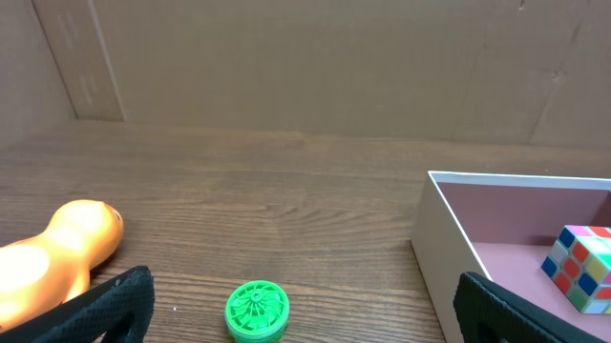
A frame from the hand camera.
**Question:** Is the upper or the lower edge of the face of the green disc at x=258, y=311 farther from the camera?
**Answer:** The upper edge.

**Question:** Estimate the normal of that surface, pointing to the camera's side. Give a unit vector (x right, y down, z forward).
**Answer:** [0.04, -0.85, -0.53]

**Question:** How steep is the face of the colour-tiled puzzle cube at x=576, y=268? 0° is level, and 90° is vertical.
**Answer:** 89°.

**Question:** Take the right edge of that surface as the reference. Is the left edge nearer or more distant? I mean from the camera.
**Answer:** More distant.

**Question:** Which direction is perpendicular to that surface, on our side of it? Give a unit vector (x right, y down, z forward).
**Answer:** [-1.00, -0.02, 0.01]

